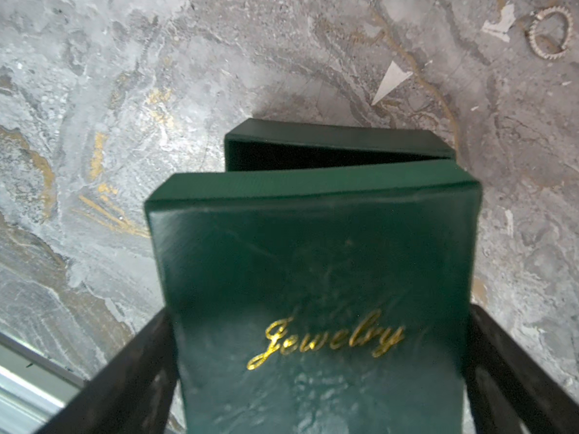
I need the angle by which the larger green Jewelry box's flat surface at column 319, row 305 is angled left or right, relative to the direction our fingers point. 4° right
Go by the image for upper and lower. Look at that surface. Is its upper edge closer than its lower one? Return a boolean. true
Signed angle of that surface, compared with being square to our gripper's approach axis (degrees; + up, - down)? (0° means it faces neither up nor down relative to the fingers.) 14
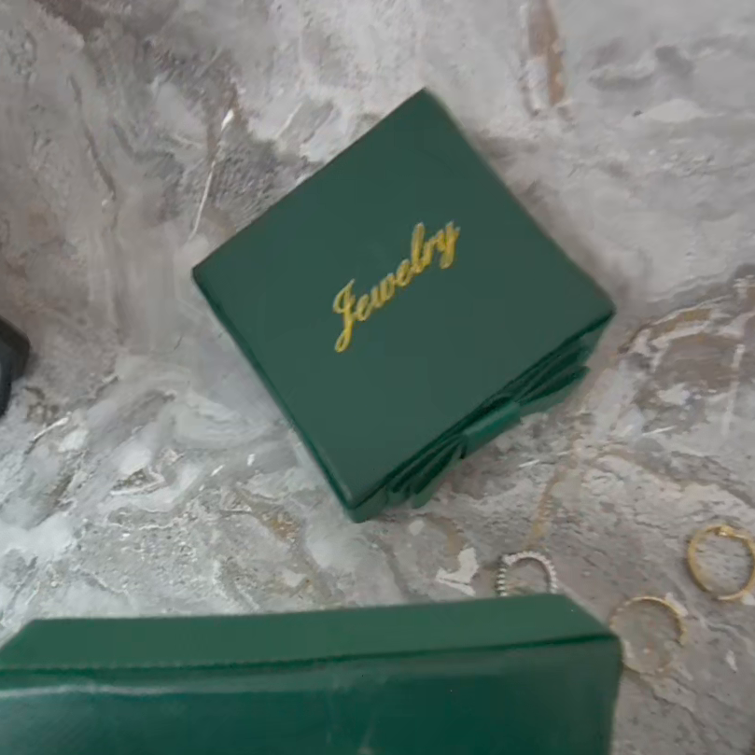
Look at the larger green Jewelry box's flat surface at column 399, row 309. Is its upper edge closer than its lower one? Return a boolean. false
